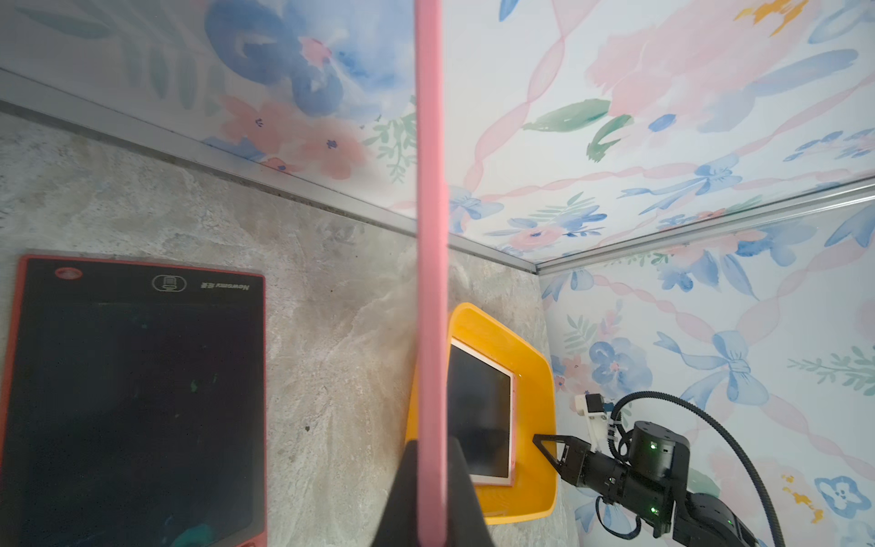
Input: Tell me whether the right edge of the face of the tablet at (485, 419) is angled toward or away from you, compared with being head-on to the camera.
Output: away
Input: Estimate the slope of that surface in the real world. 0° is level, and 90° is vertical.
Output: 1 degree
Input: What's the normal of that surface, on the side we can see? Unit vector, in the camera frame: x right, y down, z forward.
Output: x=0.77, y=-0.20, z=-0.61
